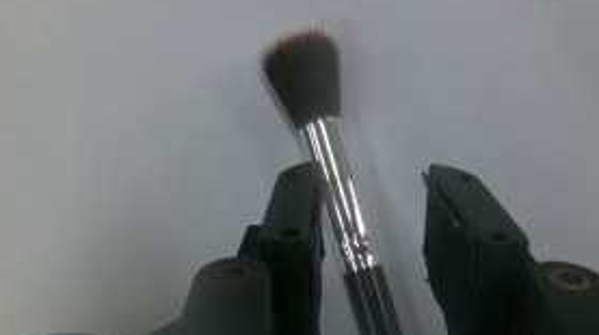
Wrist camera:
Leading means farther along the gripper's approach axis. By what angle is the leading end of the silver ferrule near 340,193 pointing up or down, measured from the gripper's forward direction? 62° up
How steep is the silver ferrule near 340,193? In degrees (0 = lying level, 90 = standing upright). 1°
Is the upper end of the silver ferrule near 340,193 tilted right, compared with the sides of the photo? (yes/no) no
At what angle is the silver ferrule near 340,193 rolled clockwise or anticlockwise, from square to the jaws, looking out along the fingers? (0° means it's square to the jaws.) 16° anticlockwise
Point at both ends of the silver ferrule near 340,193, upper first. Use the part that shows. 321,118 and 359,270
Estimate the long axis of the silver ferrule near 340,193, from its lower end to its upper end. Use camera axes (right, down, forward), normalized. [-0.23, -0.95, 0.20]
